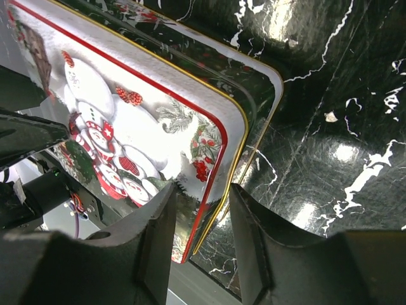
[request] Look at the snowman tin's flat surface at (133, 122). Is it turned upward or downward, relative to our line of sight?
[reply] down
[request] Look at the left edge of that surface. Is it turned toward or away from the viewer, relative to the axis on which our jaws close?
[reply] away
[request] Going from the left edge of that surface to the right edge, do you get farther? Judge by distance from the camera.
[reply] no
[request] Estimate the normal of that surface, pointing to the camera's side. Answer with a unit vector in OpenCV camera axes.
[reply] [-0.56, 0.49, -0.67]
